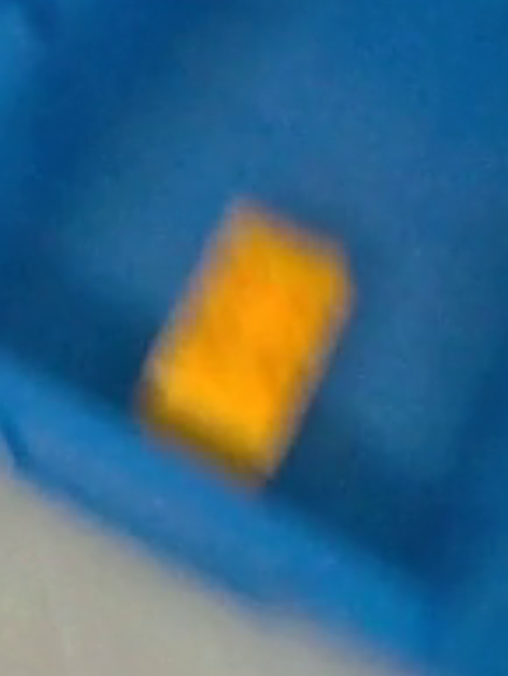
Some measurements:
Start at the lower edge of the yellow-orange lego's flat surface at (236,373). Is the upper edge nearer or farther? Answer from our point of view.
Farther.
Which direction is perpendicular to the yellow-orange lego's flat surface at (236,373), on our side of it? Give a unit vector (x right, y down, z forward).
(0.11, -0.35, -0.93)
